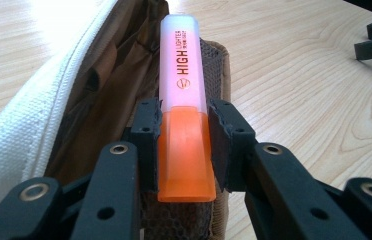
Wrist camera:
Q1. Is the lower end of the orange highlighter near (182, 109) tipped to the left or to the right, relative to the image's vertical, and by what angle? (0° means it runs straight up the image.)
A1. 2° to the right

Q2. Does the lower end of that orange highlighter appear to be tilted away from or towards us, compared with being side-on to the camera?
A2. towards us

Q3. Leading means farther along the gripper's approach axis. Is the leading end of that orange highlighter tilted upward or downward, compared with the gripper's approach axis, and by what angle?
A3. 42° upward

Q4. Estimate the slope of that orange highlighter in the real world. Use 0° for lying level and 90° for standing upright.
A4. 8°

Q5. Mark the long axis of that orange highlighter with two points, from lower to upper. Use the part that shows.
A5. (186, 201) and (179, 14)

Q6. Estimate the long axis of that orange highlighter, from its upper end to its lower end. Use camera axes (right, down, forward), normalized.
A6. x=0.04, y=0.86, z=-0.50

